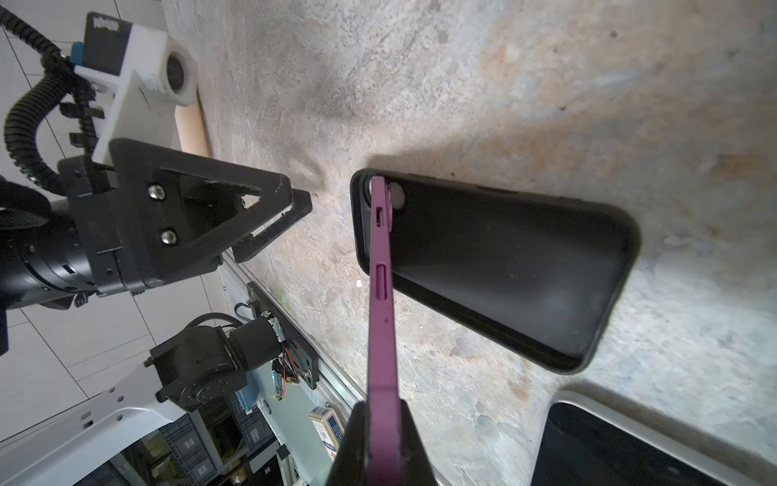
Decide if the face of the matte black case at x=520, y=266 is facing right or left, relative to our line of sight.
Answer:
left
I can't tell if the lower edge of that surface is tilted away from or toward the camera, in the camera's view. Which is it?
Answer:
away
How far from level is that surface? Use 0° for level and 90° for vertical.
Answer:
2°
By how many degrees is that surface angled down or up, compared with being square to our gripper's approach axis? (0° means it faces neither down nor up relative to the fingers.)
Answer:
down by 1°
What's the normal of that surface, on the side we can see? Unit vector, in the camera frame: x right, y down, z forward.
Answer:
(-0.66, 0.29, -0.70)
